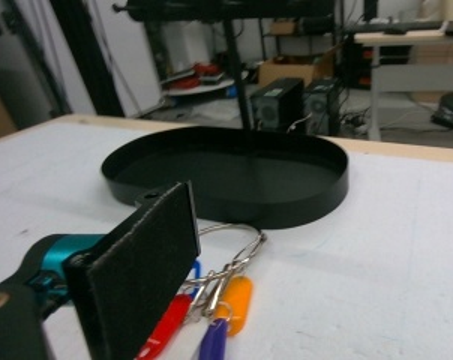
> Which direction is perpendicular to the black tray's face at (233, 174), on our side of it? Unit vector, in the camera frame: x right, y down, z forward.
x=-0.20, y=-0.84, z=-0.50
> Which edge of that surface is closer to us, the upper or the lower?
The lower edge
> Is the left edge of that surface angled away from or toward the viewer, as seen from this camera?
Away from the viewer
